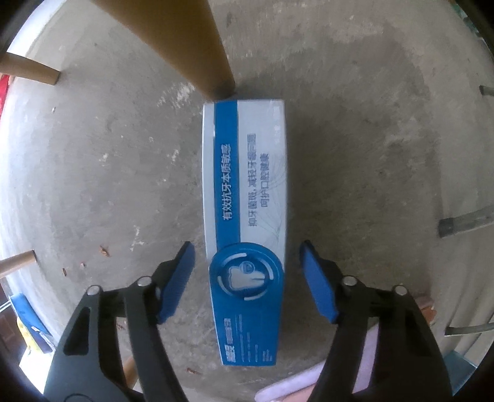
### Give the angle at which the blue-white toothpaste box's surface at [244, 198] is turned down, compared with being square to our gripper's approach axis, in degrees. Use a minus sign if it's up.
-10

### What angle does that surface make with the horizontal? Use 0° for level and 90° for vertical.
1°.

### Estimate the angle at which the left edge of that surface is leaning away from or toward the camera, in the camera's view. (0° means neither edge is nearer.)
Away from the camera by 3°.

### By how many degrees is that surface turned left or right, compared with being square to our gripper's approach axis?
Left by 3°.

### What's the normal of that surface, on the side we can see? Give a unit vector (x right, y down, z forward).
[-0.04, 0.12, -0.99]

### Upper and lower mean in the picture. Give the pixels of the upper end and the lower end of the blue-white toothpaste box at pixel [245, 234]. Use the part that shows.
[244, 99] and [247, 366]

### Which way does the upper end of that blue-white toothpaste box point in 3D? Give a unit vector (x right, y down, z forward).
[-0.01, -1.00, -0.10]

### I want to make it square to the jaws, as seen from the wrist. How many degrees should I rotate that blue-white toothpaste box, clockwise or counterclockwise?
Turn it clockwise by 1°.

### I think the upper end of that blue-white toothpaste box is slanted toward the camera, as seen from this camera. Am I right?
Yes.

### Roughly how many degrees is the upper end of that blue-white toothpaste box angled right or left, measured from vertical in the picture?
Left by 1°.

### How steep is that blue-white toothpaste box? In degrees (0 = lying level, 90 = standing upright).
1°.

